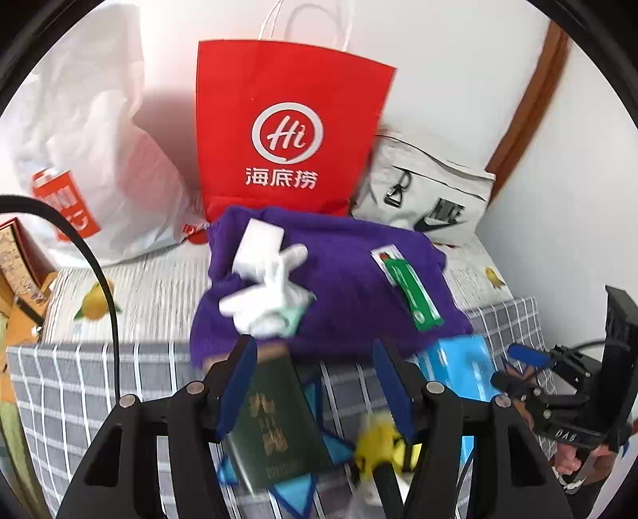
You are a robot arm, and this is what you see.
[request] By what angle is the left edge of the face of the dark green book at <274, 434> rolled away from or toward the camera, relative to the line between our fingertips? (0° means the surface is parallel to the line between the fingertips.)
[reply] 12 deg toward the camera
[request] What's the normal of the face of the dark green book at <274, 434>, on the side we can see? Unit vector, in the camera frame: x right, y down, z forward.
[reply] (0.23, -0.61, -0.75)
